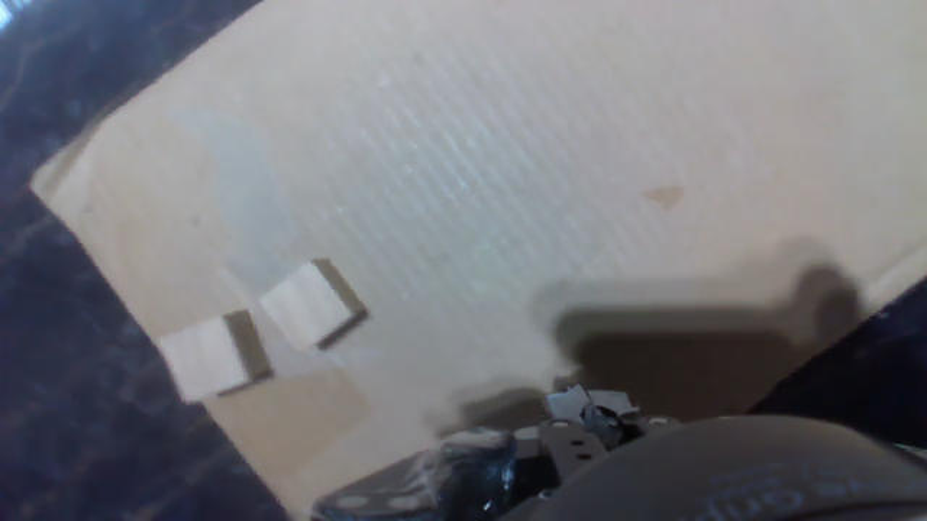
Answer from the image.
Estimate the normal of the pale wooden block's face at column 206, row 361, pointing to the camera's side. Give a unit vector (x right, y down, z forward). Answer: [-0.03, 0.03, -1.00]
